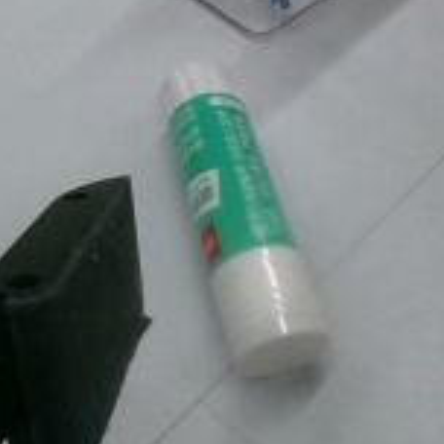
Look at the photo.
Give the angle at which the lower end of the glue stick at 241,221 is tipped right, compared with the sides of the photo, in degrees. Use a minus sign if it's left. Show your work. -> Ends: lower 285,371; upper 194,62
Result: 16
